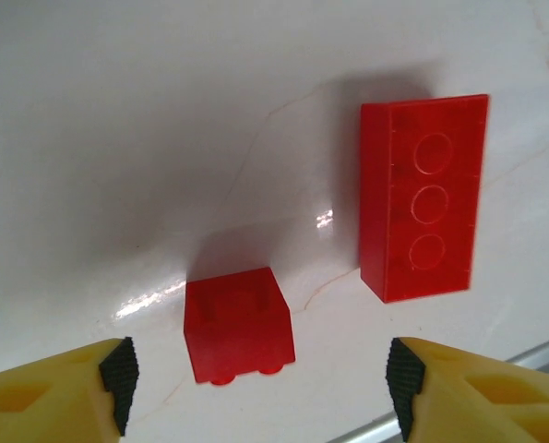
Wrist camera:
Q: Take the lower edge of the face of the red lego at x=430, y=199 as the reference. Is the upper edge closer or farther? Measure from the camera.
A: closer
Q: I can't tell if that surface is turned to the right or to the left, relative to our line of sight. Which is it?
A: to the right
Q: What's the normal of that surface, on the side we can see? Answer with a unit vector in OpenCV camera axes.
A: (0.16, 0.28, -0.95)
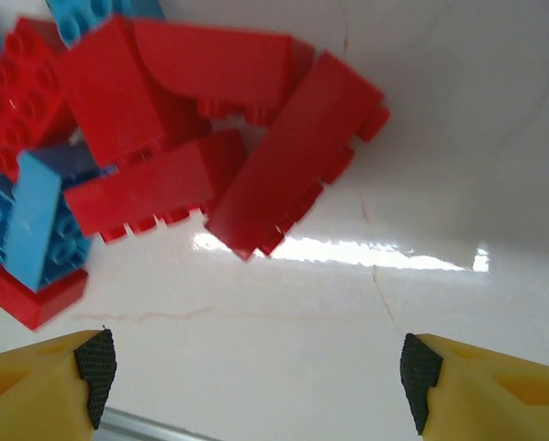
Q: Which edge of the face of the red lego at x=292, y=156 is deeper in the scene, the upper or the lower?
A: the lower edge
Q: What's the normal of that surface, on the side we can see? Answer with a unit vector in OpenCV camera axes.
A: (-0.28, 0.33, -0.90)
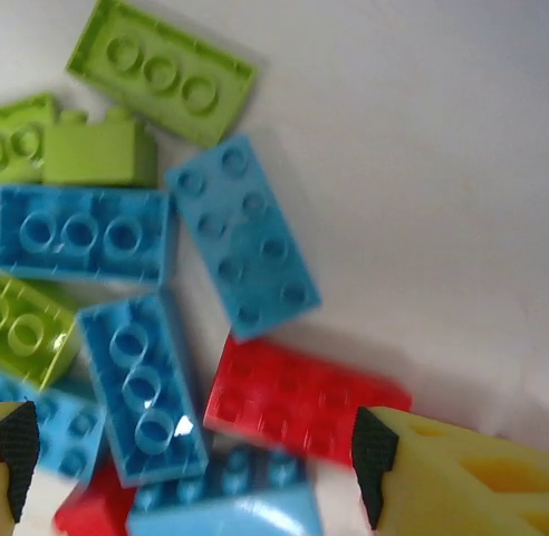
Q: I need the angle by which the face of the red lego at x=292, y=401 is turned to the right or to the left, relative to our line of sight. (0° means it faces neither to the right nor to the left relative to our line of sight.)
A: 3° to the right
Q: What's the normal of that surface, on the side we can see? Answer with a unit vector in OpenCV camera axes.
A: (0.03, 0.03, -1.00)
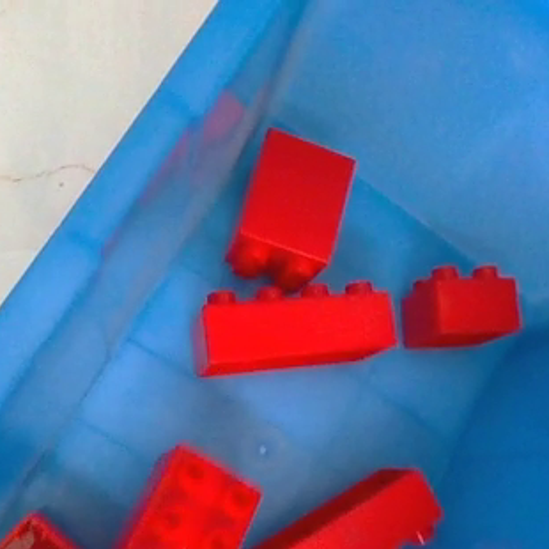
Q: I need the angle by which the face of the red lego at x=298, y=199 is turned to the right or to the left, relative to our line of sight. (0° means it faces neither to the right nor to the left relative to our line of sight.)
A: 16° to the right
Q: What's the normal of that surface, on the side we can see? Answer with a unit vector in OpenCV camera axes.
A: (0.23, -0.32, -0.92)
